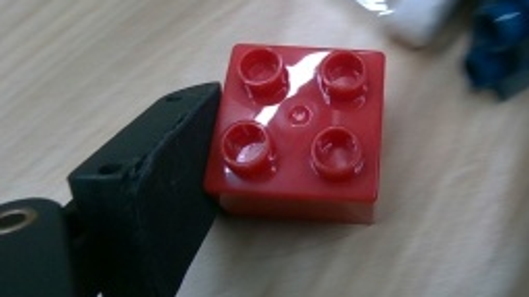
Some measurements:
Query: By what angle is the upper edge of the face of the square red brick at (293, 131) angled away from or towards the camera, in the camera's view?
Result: Away from the camera by 23 deg
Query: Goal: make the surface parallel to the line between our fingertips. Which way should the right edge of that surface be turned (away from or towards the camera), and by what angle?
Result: Turn it away from the camera by 4 deg
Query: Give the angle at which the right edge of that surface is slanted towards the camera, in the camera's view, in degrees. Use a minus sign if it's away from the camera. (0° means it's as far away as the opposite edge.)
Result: 14
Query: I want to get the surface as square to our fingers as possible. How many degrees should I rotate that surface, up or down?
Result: Turn it down by 40 deg
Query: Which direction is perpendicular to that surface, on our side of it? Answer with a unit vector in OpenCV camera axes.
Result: (-0.29, -0.34, -0.90)
